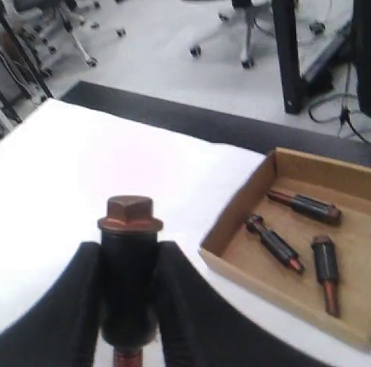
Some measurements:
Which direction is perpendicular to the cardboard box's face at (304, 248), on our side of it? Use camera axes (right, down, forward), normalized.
(-0.25, -0.66, -0.71)
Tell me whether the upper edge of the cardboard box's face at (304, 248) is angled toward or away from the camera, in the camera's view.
away from the camera
